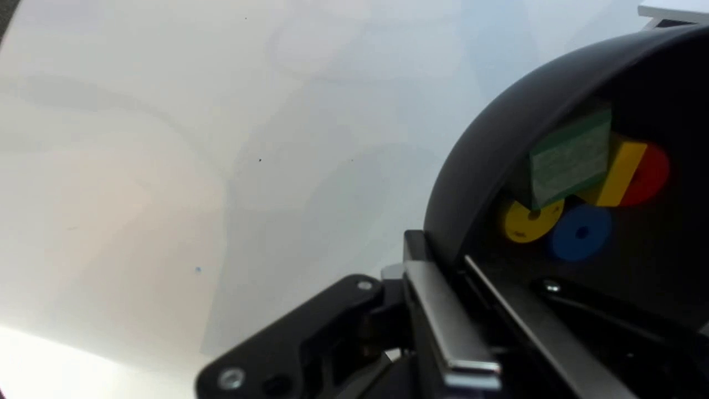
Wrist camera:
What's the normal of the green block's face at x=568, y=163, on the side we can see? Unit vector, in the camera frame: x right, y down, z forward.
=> [0.32, 0.51, -0.80]
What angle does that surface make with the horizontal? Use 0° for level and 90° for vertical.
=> 4 deg.
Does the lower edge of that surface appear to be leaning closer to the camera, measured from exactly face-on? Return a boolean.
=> False
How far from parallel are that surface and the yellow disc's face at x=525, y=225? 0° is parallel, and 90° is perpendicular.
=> 5 deg.
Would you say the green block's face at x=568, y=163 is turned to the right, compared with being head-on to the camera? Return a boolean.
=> True
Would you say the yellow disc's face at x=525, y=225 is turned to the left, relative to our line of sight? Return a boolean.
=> False
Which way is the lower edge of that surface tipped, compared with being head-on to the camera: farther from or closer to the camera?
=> Farther.
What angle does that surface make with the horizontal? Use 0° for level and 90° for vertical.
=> 9 deg.
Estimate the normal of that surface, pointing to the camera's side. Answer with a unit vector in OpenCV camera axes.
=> [0.23, 0.53, -0.81]
